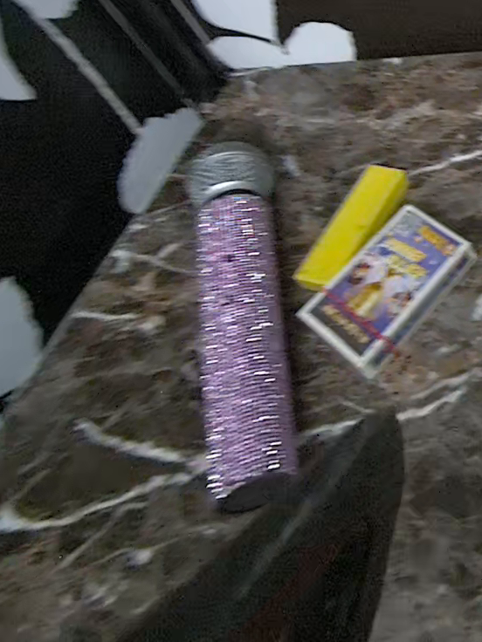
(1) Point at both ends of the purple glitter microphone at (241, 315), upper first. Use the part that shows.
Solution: (227, 142) and (256, 506)
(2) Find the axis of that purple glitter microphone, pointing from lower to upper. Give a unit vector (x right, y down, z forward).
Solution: [-0.13, -0.80, 0.58]
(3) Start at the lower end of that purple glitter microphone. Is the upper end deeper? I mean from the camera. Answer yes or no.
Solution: Yes.
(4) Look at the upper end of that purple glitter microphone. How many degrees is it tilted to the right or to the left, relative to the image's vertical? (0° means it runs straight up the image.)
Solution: 5 deg to the left.
